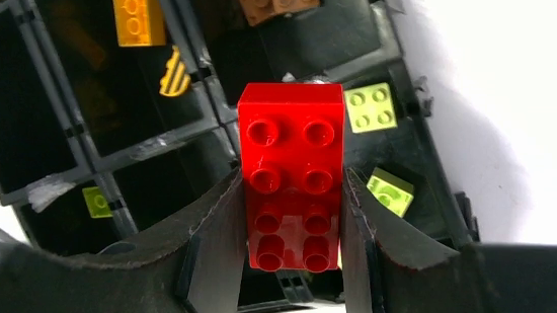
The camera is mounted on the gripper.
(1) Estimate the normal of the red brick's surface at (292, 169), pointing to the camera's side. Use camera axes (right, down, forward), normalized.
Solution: (-0.12, 0.46, -0.88)
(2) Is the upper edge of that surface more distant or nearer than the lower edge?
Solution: Nearer
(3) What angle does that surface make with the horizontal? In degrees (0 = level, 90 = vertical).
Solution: 17°
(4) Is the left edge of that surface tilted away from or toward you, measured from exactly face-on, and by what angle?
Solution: 6° away from me
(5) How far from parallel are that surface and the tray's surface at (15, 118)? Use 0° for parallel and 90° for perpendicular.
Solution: 77°
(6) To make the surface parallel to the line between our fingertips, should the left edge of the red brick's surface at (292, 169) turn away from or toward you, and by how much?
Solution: Turn it 2° toward me
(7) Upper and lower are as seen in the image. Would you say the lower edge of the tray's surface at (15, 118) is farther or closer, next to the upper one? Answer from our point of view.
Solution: Closer
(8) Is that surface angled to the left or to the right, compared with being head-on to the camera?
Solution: To the right
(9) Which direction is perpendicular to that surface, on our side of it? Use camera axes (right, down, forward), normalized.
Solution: (0.83, -0.26, -0.49)
